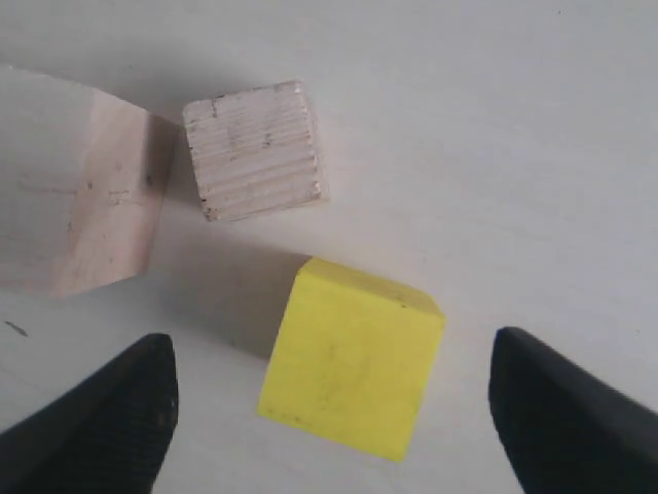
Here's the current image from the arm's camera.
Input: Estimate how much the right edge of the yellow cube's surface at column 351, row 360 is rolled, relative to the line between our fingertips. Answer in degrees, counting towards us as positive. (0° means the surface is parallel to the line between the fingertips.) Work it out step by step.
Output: Normal (right, down, forward): (-0.08, 0.06, -0.99)
Line between the fingertips: (1.00, 0.02, 0.02)
Result: 6
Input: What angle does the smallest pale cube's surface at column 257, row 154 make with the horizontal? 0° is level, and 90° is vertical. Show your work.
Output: Normal (right, down, forward): (-0.08, 0.06, -0.99)
Up: (-0.08, 0.08, -0.99)
Result: 1 degree.
